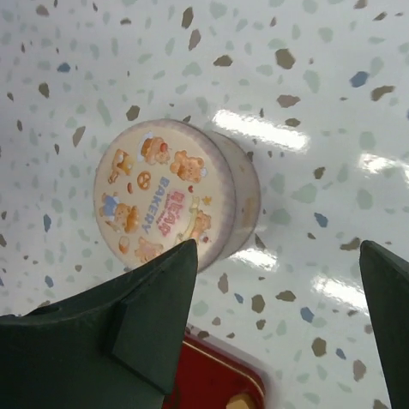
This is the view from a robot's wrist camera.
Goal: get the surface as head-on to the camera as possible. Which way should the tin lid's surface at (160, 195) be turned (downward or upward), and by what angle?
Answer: turn it 3° up
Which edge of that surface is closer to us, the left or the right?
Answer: right
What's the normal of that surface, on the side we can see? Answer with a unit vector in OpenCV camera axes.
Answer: x=-0.48, y=0.06, z=-0.87
